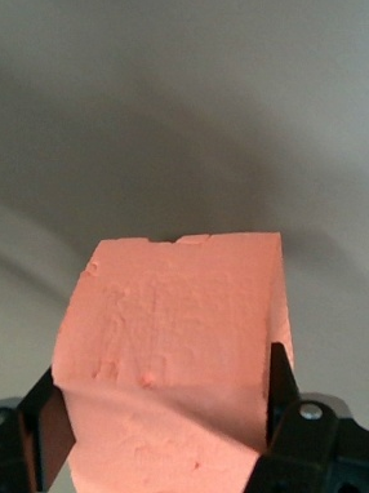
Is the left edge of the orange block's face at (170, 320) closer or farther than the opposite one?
Farther.
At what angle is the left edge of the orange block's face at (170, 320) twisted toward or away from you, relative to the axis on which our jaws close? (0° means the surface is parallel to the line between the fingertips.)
Away from me by 6°.
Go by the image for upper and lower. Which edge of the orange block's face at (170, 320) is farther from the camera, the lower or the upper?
The upper edge.
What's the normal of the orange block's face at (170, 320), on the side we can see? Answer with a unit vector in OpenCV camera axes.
[-0.14, -0.70, -0.70]
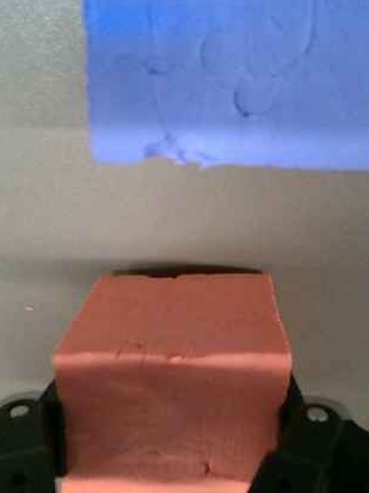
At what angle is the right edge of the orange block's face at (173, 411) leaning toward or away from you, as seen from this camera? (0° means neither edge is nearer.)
Toward me by 3°.
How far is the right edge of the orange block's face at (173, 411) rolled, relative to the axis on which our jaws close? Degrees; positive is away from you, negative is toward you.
1
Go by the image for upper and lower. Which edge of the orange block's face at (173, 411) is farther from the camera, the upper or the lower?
The lower edge.
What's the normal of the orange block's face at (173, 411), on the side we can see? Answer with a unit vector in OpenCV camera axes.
[-0.03, 0.33, -0.94]
